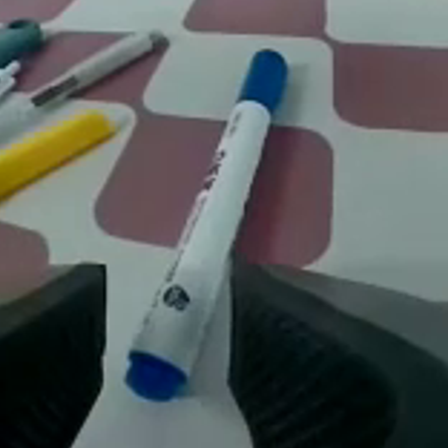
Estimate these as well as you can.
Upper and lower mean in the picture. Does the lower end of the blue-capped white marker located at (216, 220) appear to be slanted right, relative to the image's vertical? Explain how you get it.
Ends: lower (144, 398); upper (274, 52)
Result: no
